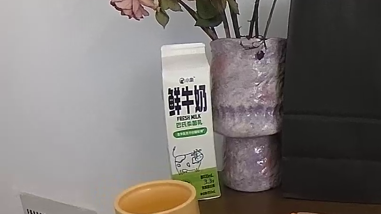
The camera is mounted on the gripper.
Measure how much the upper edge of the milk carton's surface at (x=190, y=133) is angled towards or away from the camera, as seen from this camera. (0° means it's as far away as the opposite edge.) 11 degrees towards the camera
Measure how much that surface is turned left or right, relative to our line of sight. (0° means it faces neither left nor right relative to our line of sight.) 8 degrees right
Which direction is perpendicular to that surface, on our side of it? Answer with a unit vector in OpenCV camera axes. (0.13, 0.12, -0.98)
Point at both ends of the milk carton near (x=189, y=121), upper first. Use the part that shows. (x=183, y=43) and (x=201, y=200)
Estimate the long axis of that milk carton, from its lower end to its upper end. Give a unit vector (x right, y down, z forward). (-0.11, -0.99, -0.11)
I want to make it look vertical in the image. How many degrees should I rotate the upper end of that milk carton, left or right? turn it 6 degrees right
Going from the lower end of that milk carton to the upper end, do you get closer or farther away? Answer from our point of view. closer
